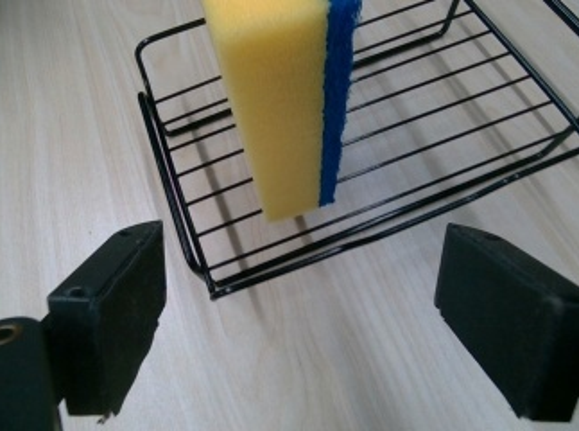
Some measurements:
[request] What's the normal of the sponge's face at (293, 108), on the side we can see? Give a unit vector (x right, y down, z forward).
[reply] [0.25, 0.89, -0.37]
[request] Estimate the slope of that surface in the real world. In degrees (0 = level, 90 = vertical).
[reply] 89 degrees
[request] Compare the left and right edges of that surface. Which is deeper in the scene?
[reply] the right edge
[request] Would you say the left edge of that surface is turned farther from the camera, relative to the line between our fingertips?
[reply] no
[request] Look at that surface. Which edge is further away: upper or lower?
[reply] the lower edge
